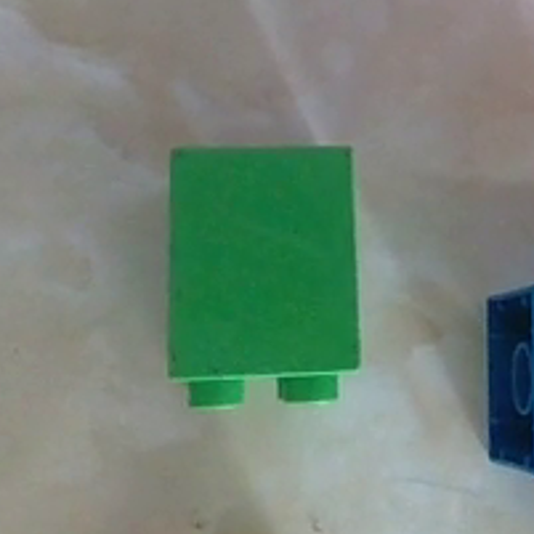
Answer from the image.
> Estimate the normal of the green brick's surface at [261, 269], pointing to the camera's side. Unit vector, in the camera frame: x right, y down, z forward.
[0.04, -0.09, -1.00]
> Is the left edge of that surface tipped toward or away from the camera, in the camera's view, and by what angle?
2 degrees toward
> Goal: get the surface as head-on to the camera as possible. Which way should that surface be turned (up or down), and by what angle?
turn it 5 degrees down
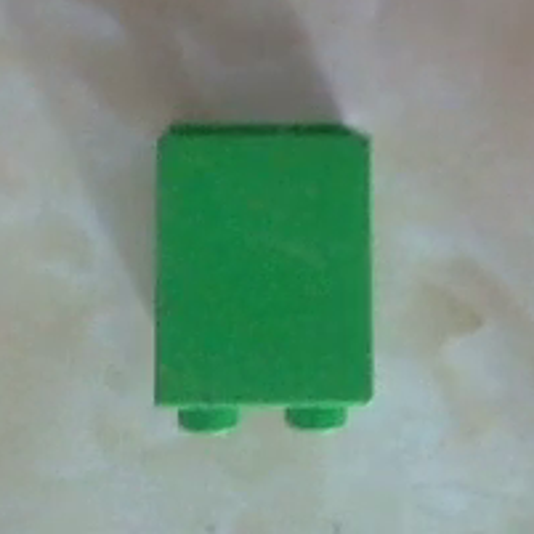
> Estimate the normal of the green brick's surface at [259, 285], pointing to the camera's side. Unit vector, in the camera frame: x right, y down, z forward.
[0.02, 0.18, -0.98]
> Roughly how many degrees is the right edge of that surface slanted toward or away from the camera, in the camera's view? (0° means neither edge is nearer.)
1 degree away
